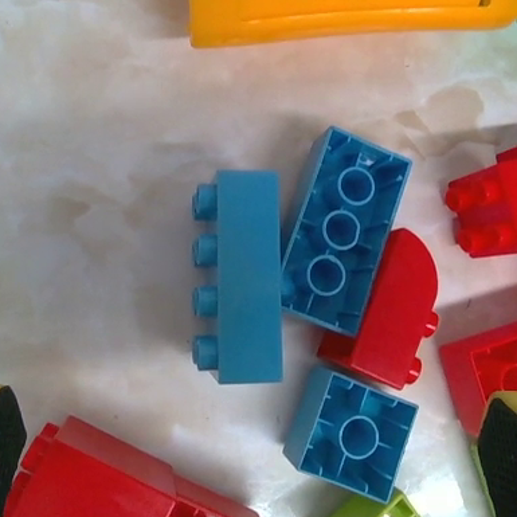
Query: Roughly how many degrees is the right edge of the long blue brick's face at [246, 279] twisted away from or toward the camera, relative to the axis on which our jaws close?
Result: Away from the camera by 8°.
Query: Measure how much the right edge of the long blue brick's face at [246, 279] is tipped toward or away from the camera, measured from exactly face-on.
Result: Away from the camera by 8°.
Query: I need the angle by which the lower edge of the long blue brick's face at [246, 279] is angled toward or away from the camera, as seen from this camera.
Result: Toward the camera by 2°.
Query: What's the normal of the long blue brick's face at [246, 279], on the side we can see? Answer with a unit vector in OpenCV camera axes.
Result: (0.15, -0.08, -0.98)
